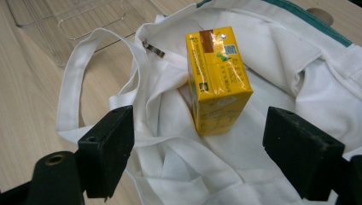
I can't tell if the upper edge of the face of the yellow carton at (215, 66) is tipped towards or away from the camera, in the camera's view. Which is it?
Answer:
Away from the camera.
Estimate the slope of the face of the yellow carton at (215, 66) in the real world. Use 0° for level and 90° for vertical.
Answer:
5°.
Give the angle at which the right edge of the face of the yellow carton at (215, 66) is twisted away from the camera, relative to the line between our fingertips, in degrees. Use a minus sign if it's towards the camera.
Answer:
-5
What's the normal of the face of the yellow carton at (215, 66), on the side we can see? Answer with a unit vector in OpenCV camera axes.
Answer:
(-0.08, -0.40, -0.92)
